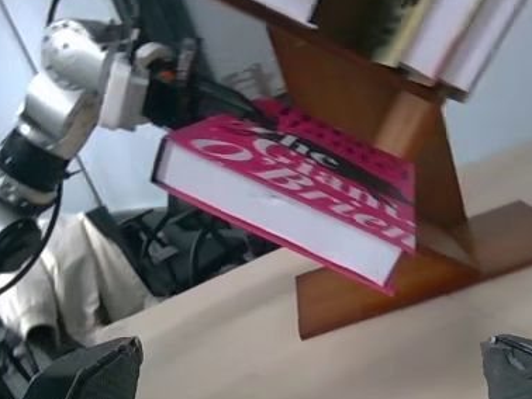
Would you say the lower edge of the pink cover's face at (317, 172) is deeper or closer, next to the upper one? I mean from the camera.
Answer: closer
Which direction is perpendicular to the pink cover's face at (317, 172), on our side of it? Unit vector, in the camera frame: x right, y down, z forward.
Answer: x=0.34, y=-0.86, z=-0.38
